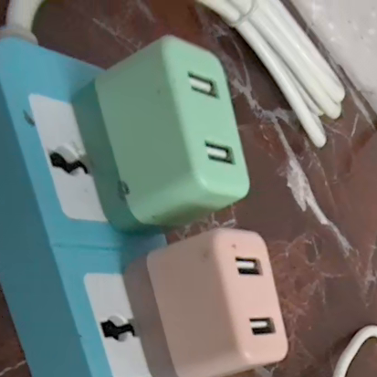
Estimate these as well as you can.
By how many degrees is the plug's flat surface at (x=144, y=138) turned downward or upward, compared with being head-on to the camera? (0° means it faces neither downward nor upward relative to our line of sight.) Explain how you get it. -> Normal (right, down, forward): x=-0.69, y=-0.03, z=-0.72
Result: 5° upward
